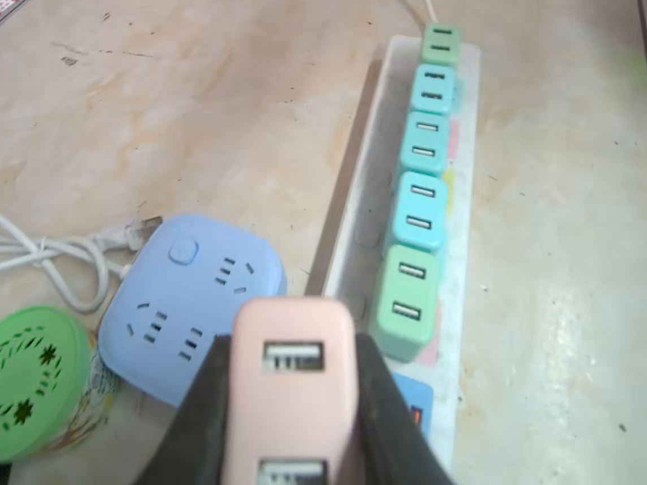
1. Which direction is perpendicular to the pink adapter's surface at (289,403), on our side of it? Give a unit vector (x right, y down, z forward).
[0.02, -0.38, -0.92]
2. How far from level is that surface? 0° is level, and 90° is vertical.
4°
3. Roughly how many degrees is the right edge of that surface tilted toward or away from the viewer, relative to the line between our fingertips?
Toward the viewer by 3°
